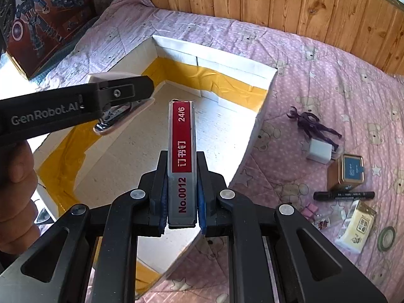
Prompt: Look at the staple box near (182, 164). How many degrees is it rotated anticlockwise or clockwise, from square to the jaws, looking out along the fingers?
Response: 1° anticlockwise

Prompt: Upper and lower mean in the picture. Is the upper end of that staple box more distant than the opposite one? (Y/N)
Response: Y

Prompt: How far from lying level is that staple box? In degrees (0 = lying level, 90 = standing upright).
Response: 11°

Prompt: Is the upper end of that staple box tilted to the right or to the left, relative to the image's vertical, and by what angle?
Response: 1° to the left

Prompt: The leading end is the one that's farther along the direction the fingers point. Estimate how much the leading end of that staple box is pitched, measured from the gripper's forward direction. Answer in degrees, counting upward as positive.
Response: 48

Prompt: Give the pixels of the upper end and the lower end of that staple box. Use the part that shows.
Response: (181, 100) and (182, 228)

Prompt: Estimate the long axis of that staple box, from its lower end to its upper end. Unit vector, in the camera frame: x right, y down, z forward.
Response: (-0.04, -0.97, 0.24)

